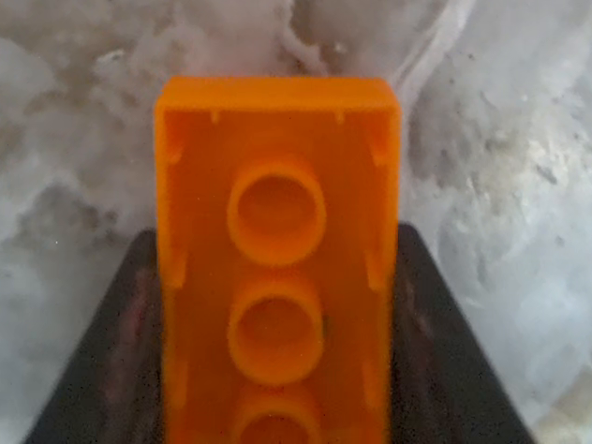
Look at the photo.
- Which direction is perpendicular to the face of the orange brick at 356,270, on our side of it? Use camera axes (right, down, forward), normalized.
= [-0.03, 0.41, -0.91]
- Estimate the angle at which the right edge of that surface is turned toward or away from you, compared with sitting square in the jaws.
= Toward me by 4°
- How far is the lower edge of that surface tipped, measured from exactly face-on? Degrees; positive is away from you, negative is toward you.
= 27
